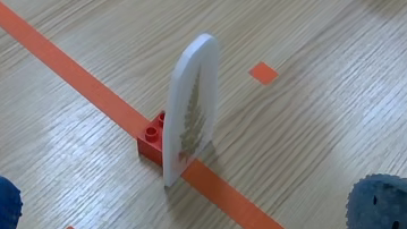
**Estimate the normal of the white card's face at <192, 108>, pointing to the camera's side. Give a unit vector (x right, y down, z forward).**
x=0.84, y=0.42, z=-0.33

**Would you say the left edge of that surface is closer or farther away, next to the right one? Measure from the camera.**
Closer.

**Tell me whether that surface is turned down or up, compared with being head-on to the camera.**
Down.

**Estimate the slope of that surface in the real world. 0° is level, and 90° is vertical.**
84 degrees.

